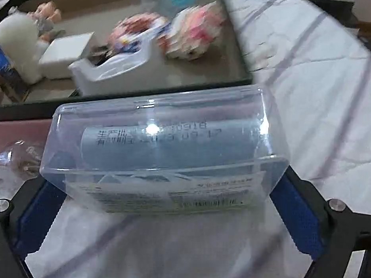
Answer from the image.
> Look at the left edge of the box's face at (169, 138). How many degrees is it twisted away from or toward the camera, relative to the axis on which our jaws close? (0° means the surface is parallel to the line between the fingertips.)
Away by 11°.
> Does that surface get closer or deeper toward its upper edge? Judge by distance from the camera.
Deeper.
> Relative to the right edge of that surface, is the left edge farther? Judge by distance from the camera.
Yes.
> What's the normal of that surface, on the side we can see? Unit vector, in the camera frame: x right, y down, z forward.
[-0.12, -0.29, -0.95]
